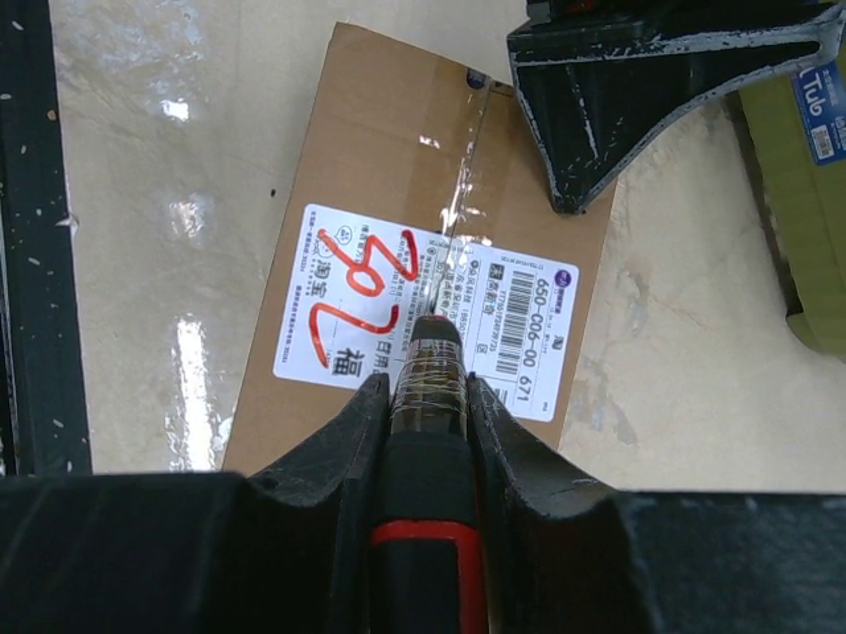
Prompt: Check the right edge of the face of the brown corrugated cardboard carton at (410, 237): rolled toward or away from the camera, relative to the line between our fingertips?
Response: away

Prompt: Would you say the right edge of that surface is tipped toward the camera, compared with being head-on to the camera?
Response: no

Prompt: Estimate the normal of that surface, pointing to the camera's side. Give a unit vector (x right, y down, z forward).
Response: x=0.18, y=0.02, z=-0.98

